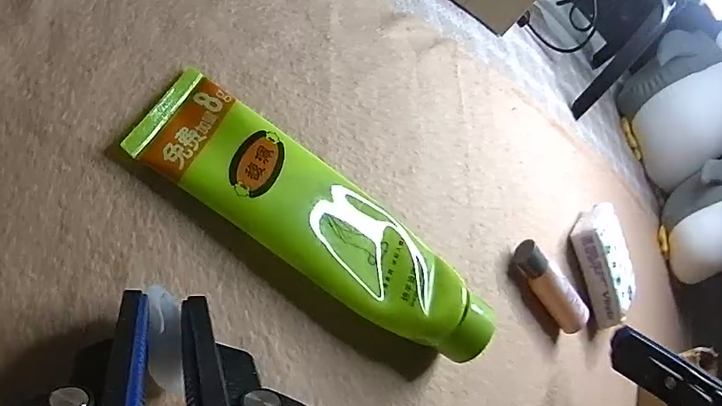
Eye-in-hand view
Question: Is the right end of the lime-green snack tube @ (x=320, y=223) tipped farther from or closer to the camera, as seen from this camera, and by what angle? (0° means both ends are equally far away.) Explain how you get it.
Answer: Ends: right (x=481, y=351); left (x=152, y=99)
Axis, left to right (right, down, forward): x=0.76, y=0.59, z=0.27
Result: farther from the camera by 16 deg

